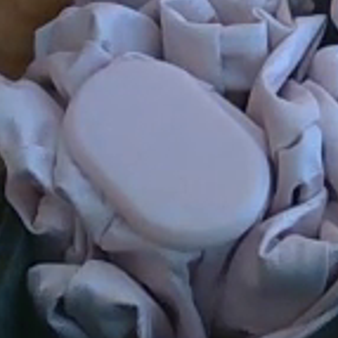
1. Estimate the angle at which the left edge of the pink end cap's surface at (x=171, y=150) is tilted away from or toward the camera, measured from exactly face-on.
Away by 1°.
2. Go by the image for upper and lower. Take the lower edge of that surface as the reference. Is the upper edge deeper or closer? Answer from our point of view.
Deeper.
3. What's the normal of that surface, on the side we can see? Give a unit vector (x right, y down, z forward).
(-0.01, -0.42, -0.91)
